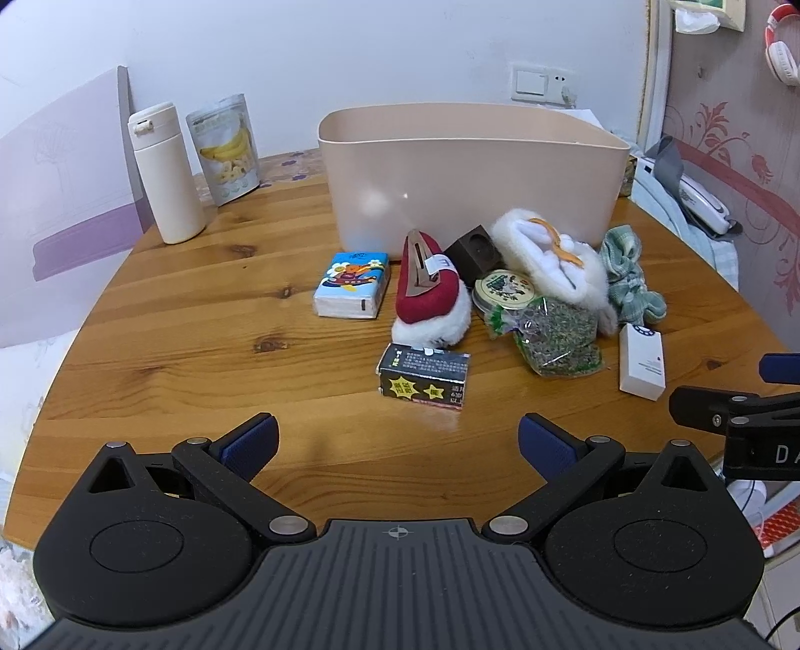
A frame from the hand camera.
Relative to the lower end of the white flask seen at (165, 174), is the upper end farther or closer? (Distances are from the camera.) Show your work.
Ends: upper (150, 106); lower (185, 241)
Axis, lower to upper (right, down, forward): (0.00, -0.73, -0.68)
Result: Closer.
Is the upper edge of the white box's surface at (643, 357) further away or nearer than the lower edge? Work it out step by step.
Normal (right, down, forward): (-0.02, -0.76, -0.65)
Result: Further away.
